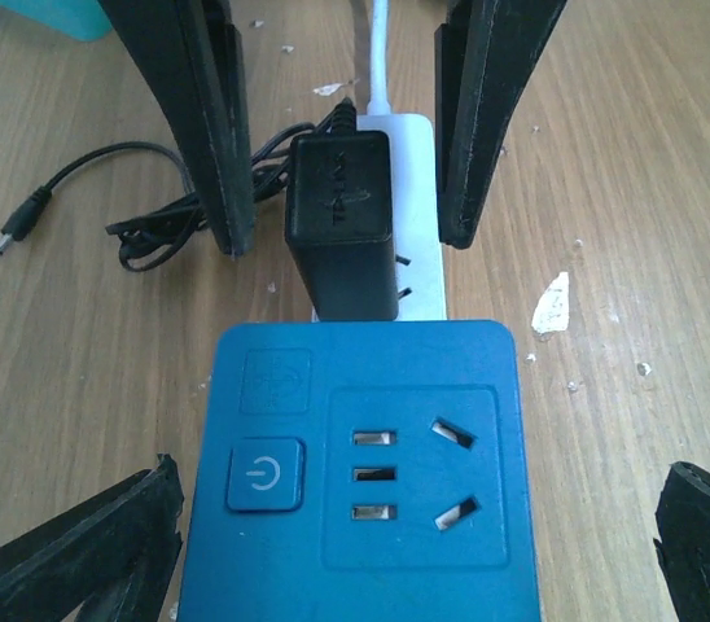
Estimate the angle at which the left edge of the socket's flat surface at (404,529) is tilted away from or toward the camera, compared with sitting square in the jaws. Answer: toward by 1 deg
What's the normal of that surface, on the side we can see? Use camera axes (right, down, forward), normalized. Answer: (-0.10, -0.42, -0.90)
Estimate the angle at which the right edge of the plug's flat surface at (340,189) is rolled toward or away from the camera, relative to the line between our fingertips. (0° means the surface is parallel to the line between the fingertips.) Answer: away by 2 deg
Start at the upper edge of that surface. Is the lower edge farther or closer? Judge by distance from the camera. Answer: closer
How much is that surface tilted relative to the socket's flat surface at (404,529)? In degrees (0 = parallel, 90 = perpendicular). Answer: 2 deg
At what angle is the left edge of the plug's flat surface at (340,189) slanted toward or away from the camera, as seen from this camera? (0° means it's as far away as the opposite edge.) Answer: away by 7 deg
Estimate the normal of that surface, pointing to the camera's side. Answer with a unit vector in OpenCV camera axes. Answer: (-0.08, -0.42, -0.91)
